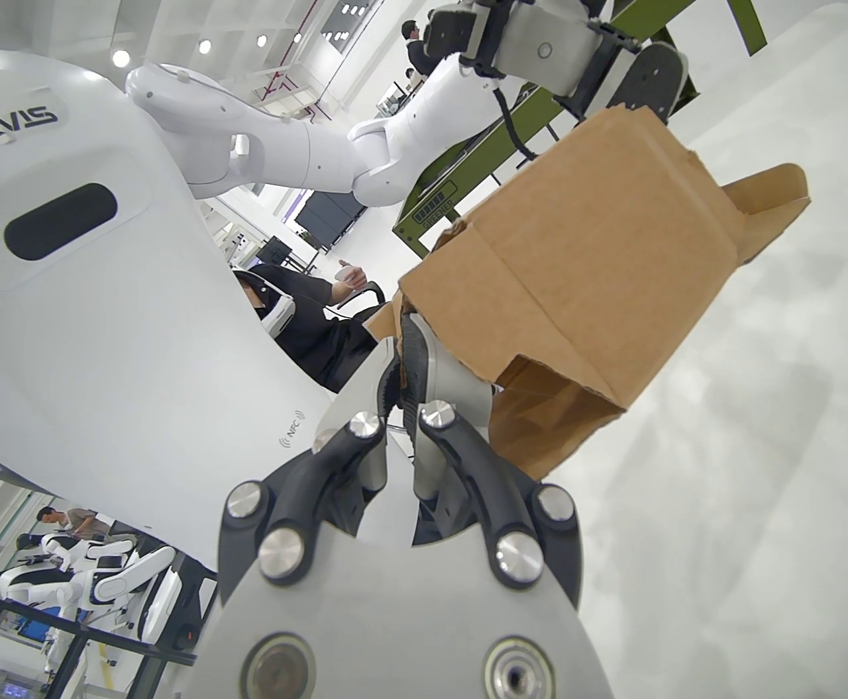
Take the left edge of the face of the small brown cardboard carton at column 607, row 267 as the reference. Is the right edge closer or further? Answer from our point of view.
Further.
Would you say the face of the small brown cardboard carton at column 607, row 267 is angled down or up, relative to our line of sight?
Up.
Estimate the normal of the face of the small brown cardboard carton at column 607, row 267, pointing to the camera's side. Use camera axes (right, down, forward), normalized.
x=0.26, y=-0.07, z=-0.96
